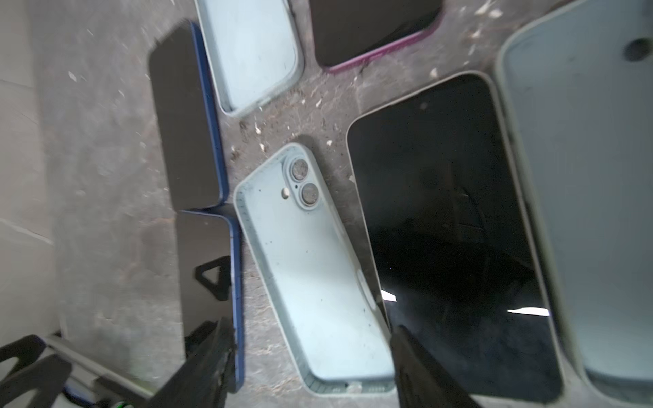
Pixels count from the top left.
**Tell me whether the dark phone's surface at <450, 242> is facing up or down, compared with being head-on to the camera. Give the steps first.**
Normal (right, down, forward): (-0.40, 0.08, -0.91)
Result: Down

